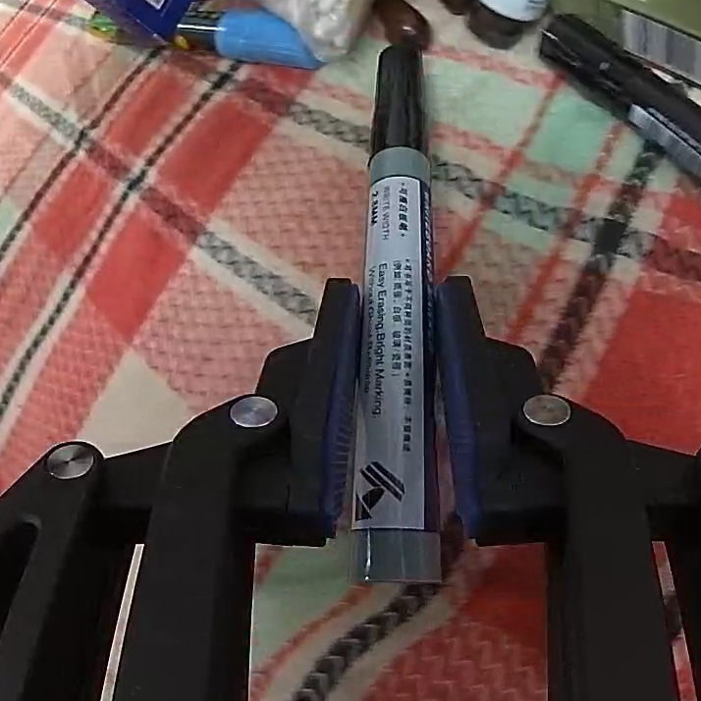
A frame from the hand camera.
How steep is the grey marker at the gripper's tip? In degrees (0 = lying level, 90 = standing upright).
7 deg

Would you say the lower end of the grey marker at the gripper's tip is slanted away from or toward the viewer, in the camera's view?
Toward the viewer

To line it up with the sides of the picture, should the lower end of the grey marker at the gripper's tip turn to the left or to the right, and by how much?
0 deg

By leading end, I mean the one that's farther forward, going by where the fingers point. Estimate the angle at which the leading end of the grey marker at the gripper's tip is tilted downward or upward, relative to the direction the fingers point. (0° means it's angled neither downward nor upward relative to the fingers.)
Upward by 31 deg

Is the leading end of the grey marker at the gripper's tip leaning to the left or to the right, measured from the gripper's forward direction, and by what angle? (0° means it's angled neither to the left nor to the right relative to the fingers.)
0 deg

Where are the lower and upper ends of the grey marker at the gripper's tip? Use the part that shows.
(400, 582) and (399, 44)

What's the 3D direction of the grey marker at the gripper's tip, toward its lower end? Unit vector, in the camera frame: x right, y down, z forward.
x=-0.04, y=0.91, z=-0.40

